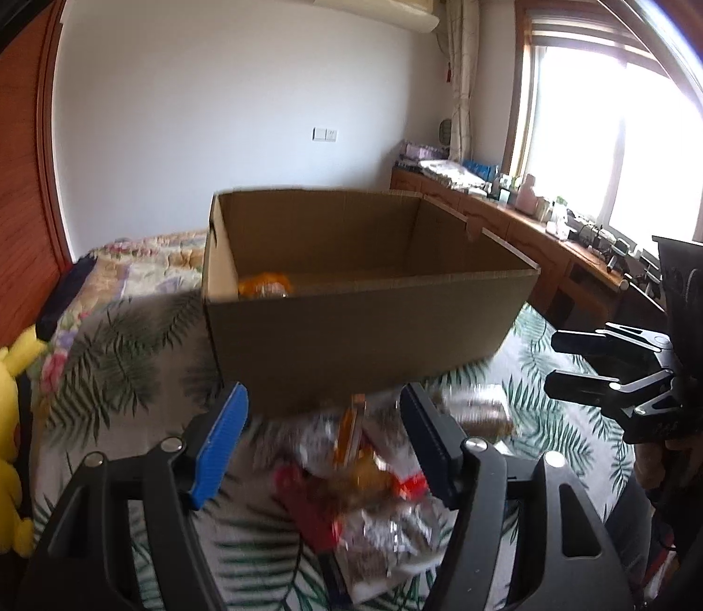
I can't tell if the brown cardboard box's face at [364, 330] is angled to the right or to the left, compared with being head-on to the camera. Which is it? Right
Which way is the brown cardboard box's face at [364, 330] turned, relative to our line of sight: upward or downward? Down
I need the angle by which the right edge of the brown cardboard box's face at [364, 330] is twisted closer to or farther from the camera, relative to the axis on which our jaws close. Farther by 18 degrees
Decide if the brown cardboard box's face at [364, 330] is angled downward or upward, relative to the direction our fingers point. Down
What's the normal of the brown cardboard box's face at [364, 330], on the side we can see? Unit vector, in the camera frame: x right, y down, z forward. [0.37, 0.62, -0.70]
